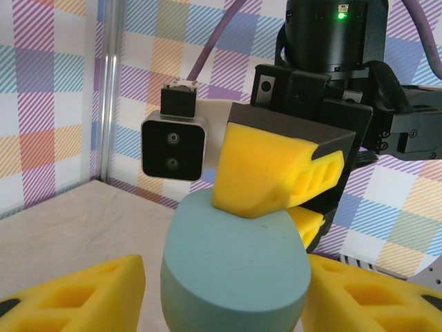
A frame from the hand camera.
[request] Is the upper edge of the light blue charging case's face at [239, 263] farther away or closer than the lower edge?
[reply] Farther away.
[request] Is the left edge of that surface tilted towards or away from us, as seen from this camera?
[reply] Towards.
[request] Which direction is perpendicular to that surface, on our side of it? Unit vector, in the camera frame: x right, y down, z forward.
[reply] (0.14, -0.89, -0.43)
